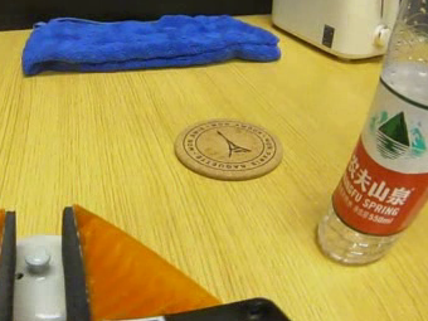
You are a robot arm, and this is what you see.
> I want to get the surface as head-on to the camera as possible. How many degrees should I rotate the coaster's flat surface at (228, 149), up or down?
Turn it 55° down.
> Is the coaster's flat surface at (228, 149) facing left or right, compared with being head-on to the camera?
Right.
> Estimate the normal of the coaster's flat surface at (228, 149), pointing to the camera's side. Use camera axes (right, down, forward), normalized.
x=0.10, y=-0.79, z=-0.60
